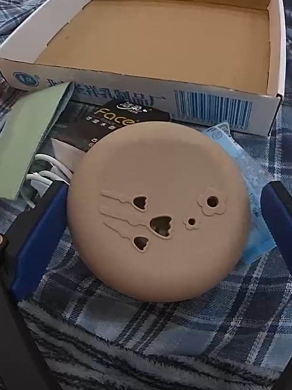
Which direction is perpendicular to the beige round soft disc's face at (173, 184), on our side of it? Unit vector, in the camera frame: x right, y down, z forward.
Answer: x=0.07, y=-0.24, z=-0.97
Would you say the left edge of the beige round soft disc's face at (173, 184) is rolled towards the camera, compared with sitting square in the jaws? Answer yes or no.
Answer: Yes.
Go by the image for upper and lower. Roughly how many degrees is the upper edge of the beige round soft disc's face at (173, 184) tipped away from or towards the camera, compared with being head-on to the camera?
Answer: Away by 16°.
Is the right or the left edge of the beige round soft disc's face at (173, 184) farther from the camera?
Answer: Right.
